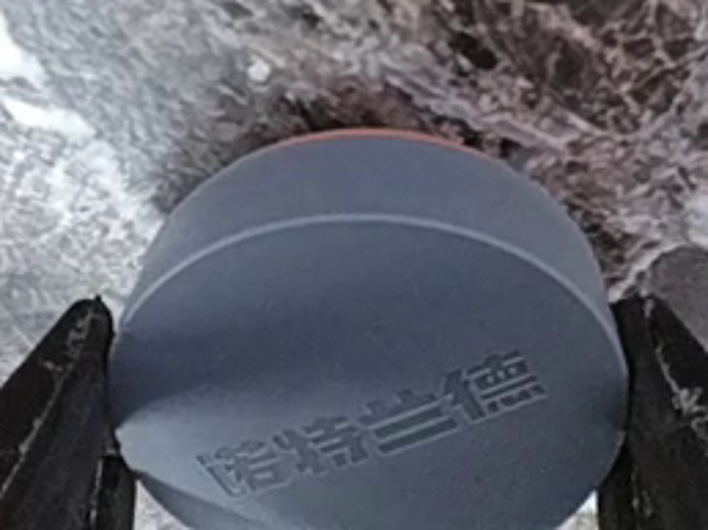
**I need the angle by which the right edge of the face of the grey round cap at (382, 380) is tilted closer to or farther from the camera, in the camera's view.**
0°

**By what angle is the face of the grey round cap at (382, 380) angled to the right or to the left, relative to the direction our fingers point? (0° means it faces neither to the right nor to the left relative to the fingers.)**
0°

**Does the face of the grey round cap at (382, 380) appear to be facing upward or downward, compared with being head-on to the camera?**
down

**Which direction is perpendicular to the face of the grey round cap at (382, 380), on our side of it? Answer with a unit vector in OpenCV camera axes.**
[-0.02, 0.53, -0.85]

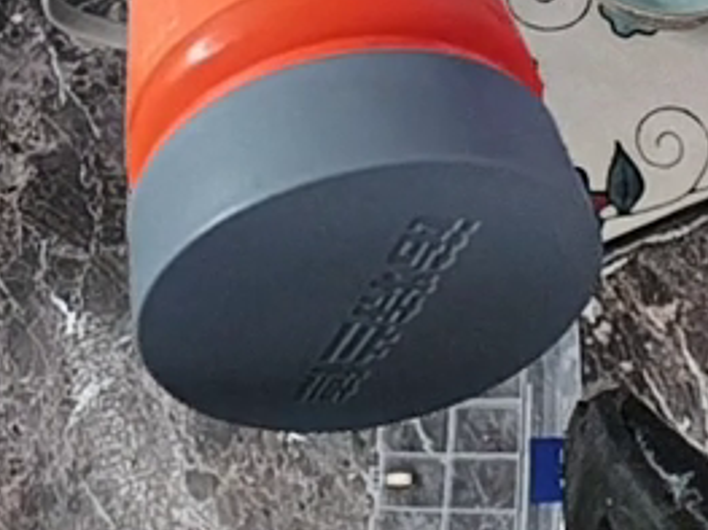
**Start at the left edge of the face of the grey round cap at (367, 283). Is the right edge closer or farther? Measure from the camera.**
farther

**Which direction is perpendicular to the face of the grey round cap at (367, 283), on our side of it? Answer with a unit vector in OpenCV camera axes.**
[0.18, 0.76, -0.62]

